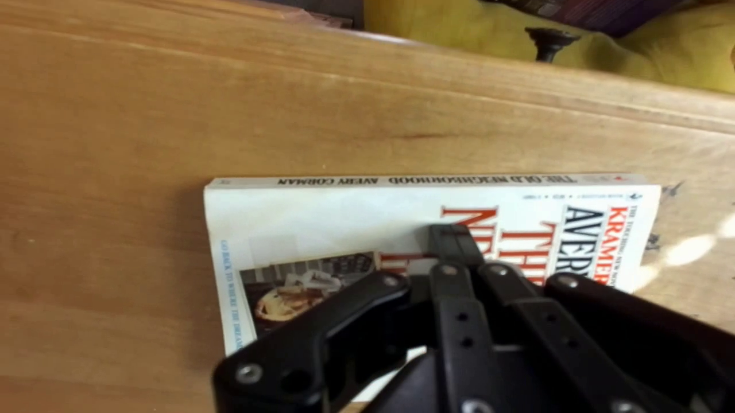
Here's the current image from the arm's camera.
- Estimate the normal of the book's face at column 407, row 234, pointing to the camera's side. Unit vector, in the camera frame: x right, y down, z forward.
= (0.05, 0.37, -0.93)
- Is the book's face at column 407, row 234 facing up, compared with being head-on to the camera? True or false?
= false
